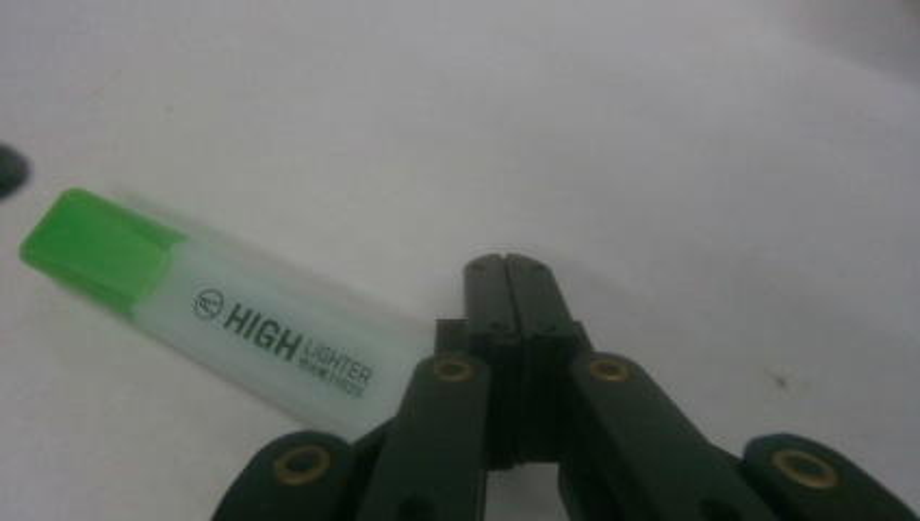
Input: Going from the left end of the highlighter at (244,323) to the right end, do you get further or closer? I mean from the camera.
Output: closer
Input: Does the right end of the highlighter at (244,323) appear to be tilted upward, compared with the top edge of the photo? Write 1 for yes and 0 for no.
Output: 0
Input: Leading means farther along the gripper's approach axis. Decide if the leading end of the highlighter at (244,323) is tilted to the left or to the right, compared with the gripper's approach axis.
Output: left
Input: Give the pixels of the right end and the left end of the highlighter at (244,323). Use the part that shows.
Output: (404,404) and (42,220)
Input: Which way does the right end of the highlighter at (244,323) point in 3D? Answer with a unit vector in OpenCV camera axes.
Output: x=0.90, y=0.40, z=-0.16
